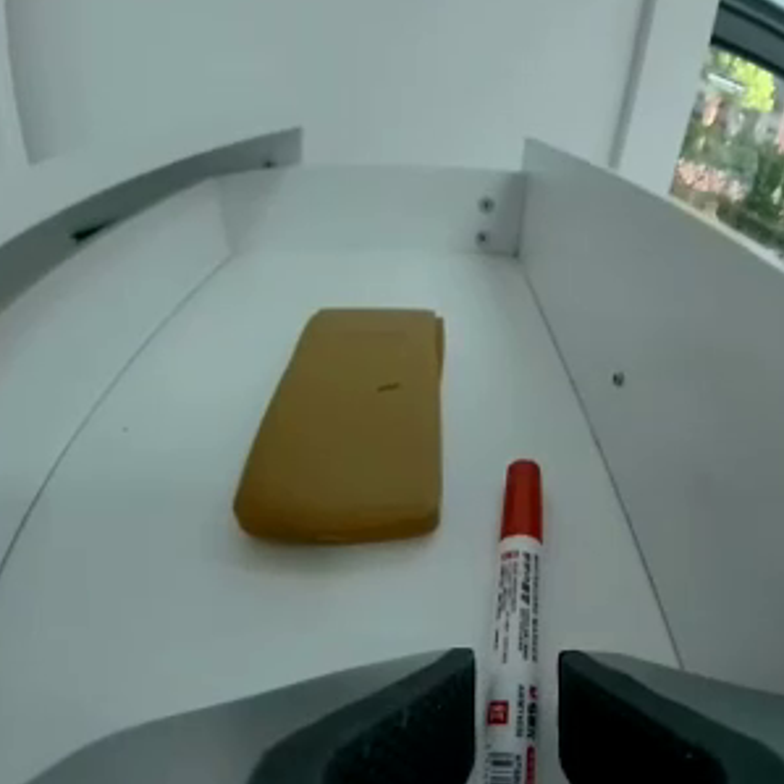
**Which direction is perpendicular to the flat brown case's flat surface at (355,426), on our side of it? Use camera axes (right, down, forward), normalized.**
[-0.05, -0.77, -0.63]

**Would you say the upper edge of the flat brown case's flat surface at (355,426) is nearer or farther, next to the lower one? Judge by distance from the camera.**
farther

